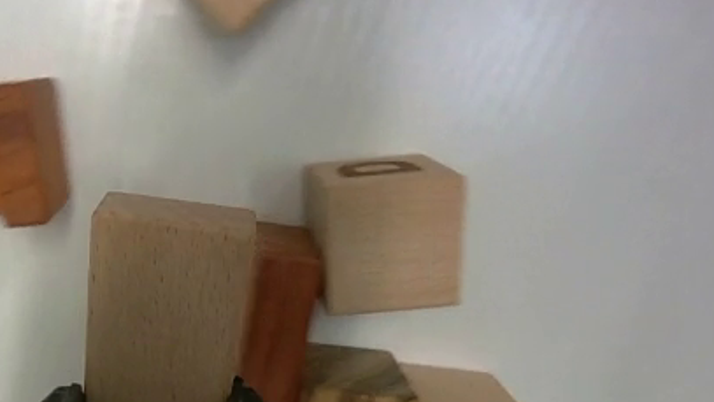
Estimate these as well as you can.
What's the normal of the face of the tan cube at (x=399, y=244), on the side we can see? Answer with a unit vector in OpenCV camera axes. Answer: x=0.22, y=0.18, z=-0.96
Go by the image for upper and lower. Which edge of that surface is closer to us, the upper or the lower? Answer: Upper.
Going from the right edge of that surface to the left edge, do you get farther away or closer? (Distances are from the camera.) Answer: Closer.
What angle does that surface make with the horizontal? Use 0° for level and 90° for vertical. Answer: 2 degrees.
